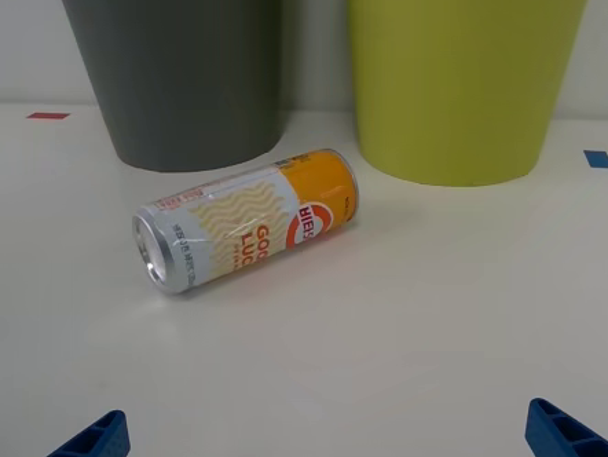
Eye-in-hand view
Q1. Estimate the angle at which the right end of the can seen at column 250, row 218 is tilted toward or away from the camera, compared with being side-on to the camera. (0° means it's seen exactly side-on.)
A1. Away from the camera by 25°.

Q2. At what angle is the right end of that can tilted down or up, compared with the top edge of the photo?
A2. Up by 21°.

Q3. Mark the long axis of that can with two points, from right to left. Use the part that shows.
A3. column 354, row 178 and column 142, row 259

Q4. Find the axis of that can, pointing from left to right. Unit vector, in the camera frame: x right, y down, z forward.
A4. x=0.81, y=-0.34, z=0.48

